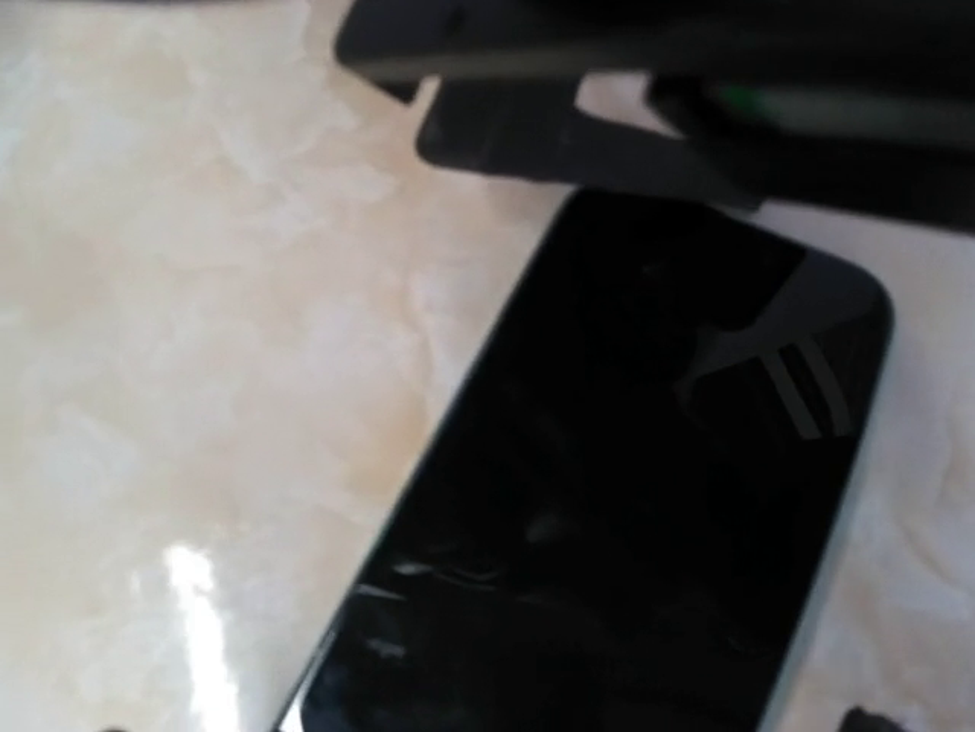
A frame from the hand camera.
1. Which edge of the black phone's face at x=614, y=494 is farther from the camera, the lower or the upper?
upper
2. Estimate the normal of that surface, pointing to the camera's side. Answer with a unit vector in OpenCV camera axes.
x=-0.01, y=-0.37, z=-0.93
